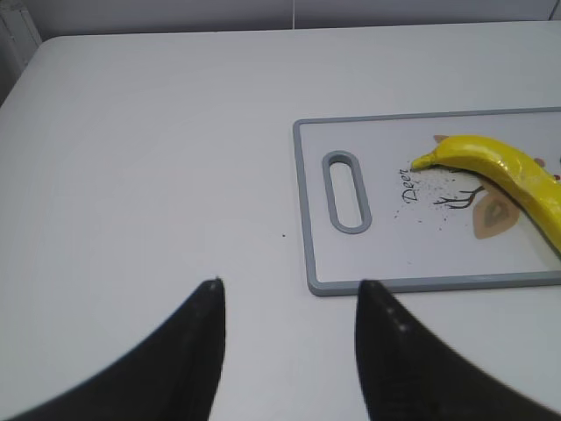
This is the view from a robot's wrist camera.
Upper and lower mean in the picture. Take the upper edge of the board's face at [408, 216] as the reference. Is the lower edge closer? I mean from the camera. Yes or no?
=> Yes.
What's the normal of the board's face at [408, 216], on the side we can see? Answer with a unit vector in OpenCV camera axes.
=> [-0.05, -0.63, -0.78]
